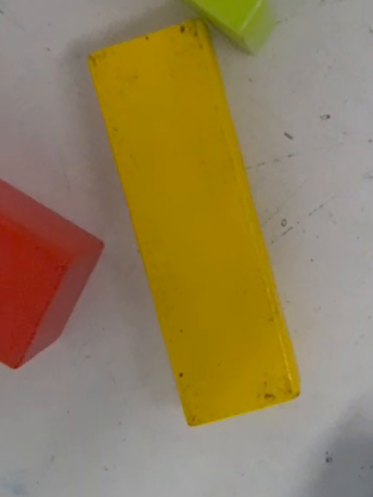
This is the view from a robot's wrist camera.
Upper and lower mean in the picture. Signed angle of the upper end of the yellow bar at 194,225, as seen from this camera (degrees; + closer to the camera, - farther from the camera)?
4
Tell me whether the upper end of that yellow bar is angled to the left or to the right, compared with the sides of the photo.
To the left
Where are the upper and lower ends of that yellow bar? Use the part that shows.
140,36 and 248,413
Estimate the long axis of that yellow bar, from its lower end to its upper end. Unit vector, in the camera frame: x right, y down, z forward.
(-0.29, -0.95, -0.09)
